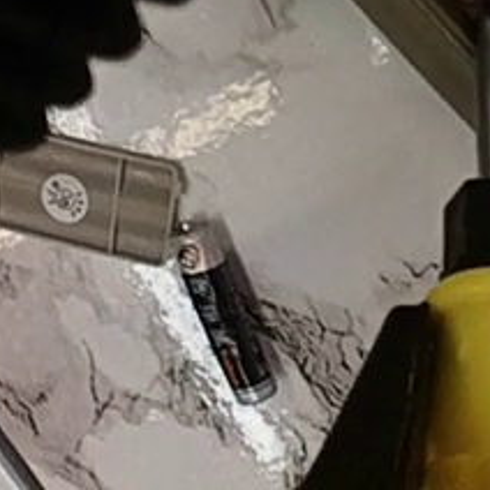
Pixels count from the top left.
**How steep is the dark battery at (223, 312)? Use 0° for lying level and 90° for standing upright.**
1°.

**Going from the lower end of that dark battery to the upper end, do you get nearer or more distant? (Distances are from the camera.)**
Nearer.

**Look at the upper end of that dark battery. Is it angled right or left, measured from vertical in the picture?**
Left.

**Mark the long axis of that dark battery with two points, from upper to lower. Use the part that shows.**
(190, 221) and (260, 402)

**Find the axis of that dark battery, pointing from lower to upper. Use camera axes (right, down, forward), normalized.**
[-0.31, -0.93, -0.20]

